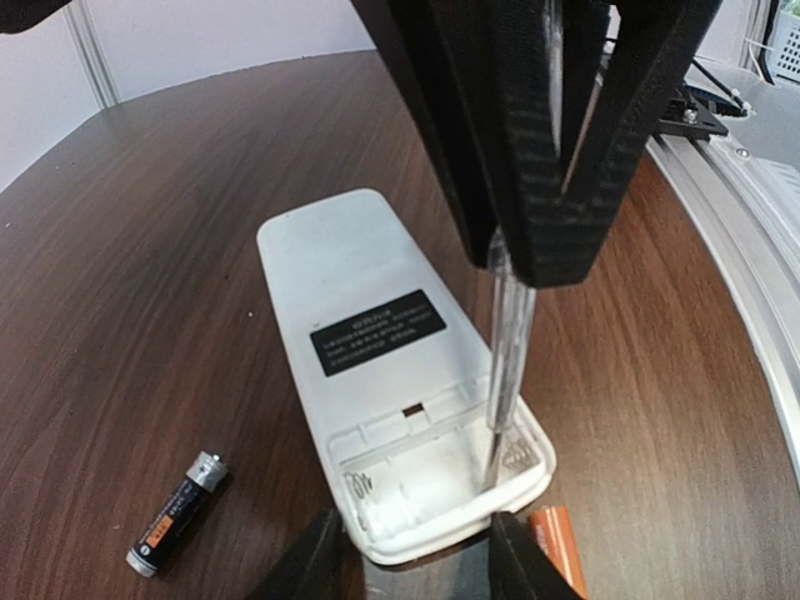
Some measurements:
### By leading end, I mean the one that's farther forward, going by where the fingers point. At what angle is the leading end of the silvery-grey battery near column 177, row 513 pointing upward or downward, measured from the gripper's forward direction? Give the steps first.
Ends: upper column 217, row 454; lower column 138, row 573
Axis, lower to upper (right, down, forward): x=0.44, y=-0.68, z=0.58
Fingers: x=0.03, y=-0.39, z=0.92
Result: Up by 26 deg

